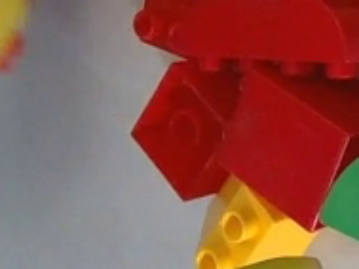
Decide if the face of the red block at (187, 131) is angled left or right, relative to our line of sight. Left.
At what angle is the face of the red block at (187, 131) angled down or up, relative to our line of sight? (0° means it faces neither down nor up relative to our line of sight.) 9° down.
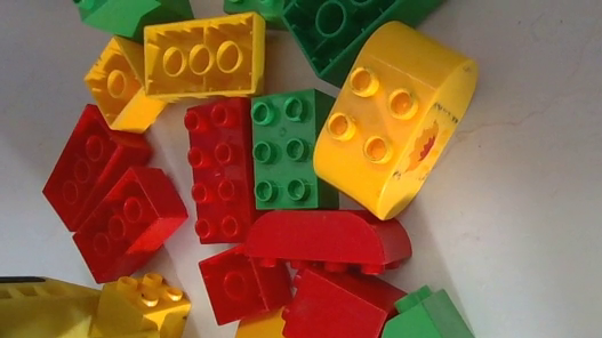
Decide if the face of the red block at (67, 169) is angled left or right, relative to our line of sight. Left.
